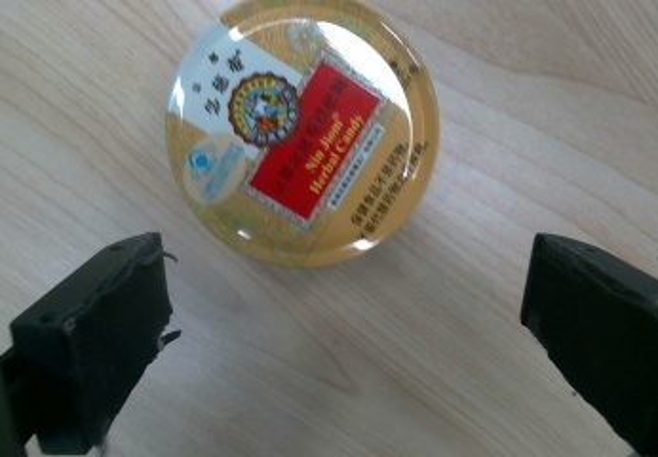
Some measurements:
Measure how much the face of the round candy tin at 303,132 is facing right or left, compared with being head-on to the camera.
right by 2 degrees
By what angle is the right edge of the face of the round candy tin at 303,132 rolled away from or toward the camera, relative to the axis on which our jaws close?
away by 3 degrees
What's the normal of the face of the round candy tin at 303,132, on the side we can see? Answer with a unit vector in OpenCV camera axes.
(0.09, 0.14, -0.99)
